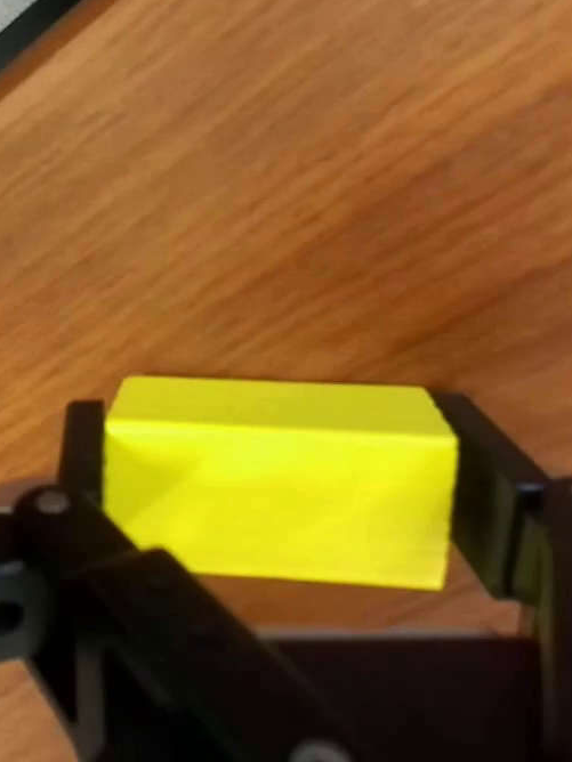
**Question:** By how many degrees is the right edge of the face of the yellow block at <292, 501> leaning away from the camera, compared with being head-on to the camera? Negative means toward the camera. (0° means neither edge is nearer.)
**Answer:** 2

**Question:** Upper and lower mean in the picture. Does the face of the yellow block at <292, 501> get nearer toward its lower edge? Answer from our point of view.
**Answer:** No

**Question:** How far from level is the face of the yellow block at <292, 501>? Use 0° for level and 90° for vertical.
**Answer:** 5°

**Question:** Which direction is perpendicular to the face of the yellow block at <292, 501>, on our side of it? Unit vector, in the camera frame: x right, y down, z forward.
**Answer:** x=0.03, y=0.34, z=-0.94

